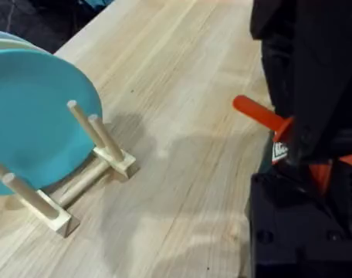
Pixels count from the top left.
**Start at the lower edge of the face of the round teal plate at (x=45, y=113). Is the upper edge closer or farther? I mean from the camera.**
Closer

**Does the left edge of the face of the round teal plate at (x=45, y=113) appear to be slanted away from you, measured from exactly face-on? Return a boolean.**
False

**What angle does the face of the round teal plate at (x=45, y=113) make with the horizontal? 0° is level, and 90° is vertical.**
81 degrees

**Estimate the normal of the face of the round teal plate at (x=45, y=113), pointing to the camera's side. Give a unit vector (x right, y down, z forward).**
(0.64, 0.40, -0.66)

